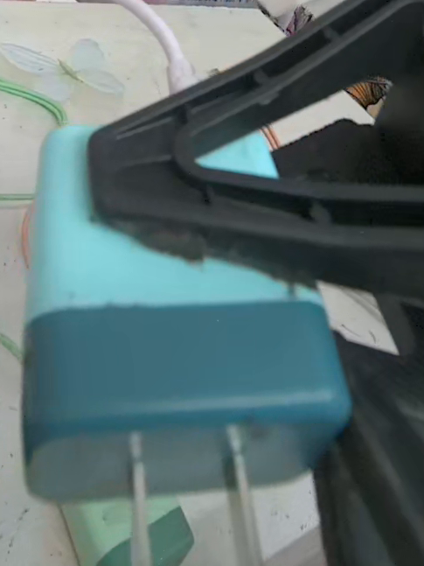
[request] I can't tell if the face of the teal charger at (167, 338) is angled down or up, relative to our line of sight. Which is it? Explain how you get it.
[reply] Normal (right, down, forward): (0.17, -0.33, -0.93)
Result: up
